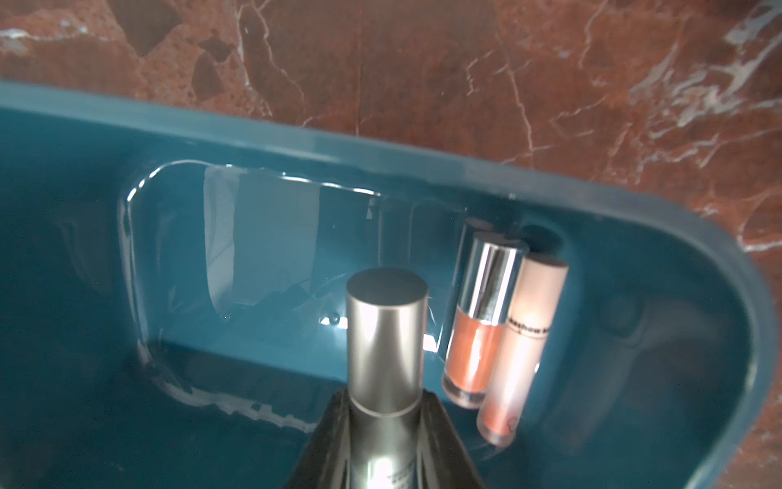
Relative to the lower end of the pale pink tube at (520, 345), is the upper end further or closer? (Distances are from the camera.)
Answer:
closer
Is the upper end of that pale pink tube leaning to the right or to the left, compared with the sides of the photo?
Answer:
right
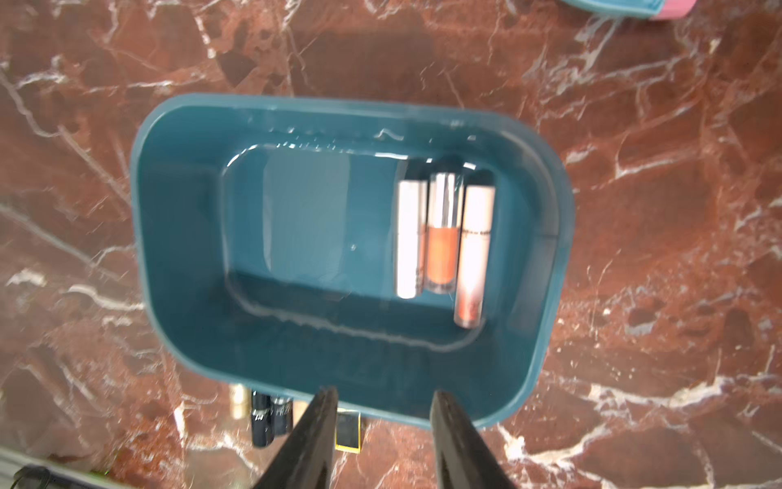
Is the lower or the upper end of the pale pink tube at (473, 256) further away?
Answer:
lower
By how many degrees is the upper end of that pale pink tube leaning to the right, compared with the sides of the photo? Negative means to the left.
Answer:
6
